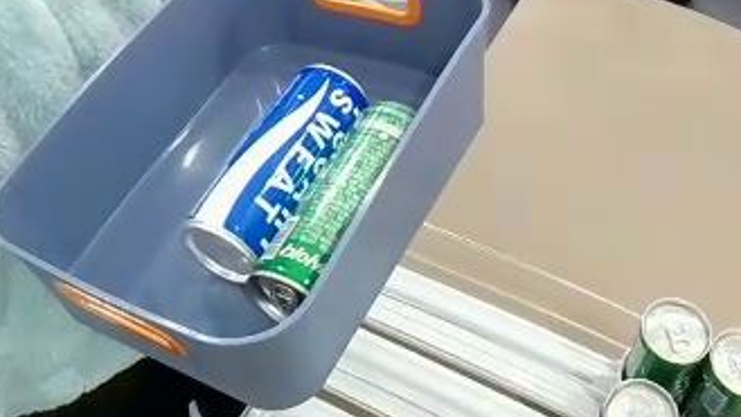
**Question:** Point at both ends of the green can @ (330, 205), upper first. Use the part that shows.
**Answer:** (399, 101) and (261, 309)

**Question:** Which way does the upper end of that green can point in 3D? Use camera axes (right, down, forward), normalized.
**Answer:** [0.44, -0.70, 0.57]

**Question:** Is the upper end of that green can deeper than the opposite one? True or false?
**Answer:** true

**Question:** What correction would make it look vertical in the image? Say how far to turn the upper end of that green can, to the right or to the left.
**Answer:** turn it left by 33°

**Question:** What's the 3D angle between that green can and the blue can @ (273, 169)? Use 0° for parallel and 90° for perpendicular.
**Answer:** 4°

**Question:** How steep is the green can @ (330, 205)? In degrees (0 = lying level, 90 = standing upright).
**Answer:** 2°

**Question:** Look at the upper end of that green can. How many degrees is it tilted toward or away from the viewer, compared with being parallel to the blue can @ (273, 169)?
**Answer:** away by 4°

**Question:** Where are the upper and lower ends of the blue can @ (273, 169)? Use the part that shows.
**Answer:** (342, 72) and (206, 267)

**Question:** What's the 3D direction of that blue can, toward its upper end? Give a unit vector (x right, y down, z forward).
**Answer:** [0.45, -0.73, 0.51]

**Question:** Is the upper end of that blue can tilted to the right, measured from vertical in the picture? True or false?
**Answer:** true

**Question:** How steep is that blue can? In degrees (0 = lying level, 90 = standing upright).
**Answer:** 1°

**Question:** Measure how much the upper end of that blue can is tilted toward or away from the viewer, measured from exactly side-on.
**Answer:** away by 30°

